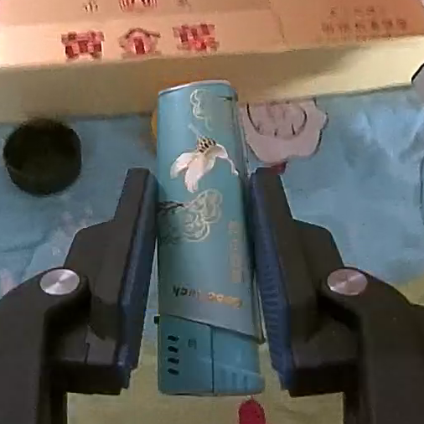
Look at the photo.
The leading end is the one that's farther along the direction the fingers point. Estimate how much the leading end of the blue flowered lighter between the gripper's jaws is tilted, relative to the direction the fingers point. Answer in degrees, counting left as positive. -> 1
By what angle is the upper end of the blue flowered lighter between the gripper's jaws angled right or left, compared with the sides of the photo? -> 1° left
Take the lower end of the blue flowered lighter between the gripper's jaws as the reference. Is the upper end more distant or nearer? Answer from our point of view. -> more distant
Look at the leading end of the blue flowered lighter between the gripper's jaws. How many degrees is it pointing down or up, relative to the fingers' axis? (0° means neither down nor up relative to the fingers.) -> 34° up
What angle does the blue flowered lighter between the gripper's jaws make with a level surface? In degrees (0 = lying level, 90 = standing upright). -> 8°
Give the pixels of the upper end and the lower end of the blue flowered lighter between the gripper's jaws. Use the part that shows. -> (201, 82) and (208, 396)
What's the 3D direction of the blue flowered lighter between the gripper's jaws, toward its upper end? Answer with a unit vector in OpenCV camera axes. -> [-0.03, -0.92, 0.38]
